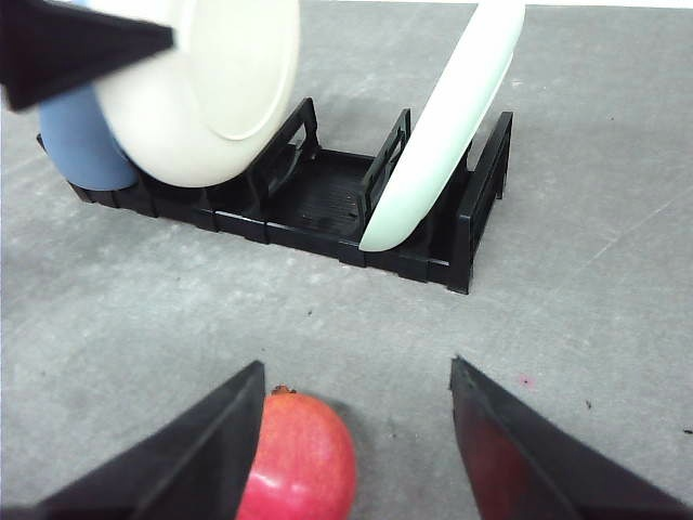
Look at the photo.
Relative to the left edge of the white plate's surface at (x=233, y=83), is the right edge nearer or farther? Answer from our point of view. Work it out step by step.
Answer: Normal (right, down, forward): x=0.83, y=0.36, z=-0.42
Result: farther
